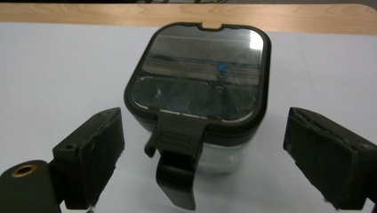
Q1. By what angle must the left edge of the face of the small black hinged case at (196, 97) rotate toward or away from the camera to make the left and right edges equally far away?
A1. Turn it 6 deg toward the camera

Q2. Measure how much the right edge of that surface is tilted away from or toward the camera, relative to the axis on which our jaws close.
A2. 8 deg toward

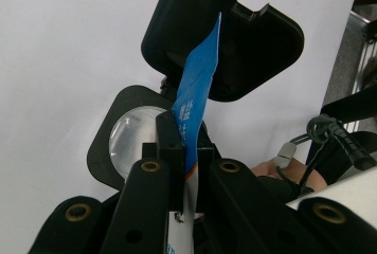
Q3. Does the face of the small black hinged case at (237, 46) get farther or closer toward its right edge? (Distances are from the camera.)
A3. Closer

